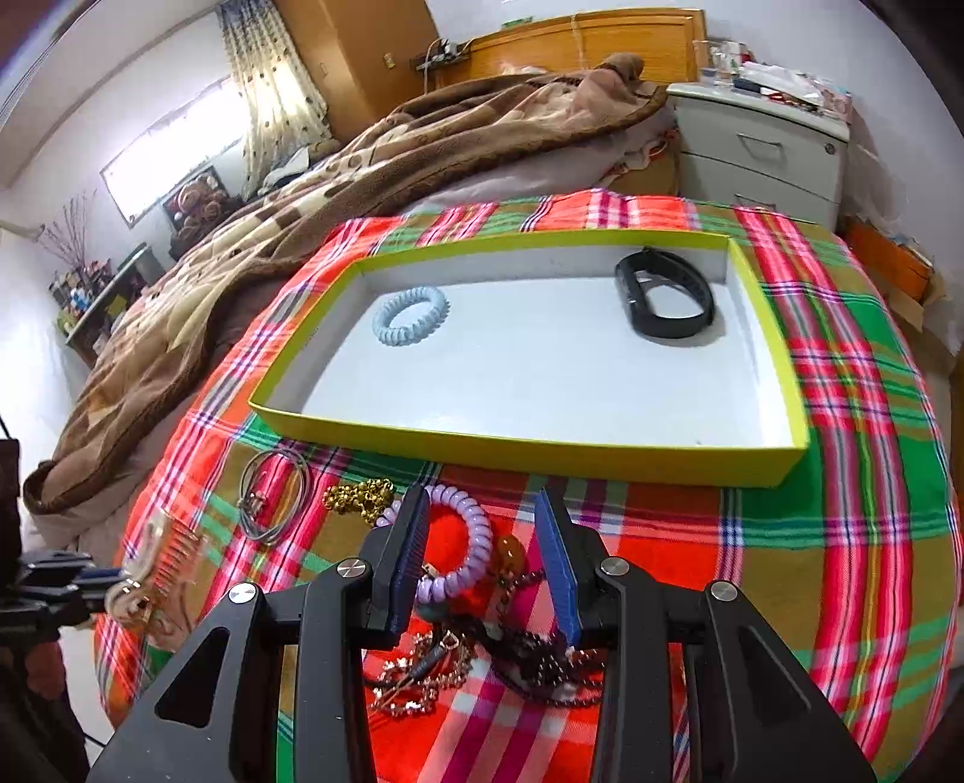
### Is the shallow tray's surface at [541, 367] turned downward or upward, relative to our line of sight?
up

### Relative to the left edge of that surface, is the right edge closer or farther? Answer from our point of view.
closer

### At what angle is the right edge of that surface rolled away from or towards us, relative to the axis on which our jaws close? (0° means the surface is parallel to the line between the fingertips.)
towards by 15°

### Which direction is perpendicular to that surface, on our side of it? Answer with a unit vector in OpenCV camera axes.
[-0.26, -0.61, -0.75]

